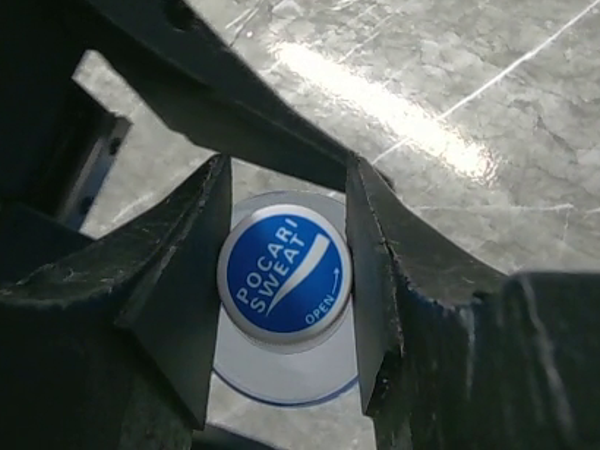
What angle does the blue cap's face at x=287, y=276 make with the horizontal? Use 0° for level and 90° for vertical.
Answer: 20 degrees
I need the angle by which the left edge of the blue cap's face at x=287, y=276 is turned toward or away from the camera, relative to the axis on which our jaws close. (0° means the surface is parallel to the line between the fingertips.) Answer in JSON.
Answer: {"direction": "away", "degrees": 2}
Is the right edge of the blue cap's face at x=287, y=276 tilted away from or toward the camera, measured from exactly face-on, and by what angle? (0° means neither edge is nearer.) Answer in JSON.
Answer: {"direction": "toward", "degrees": 5}
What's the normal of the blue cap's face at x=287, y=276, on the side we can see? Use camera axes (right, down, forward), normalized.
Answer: (-0.07, -0.13, -0.99)
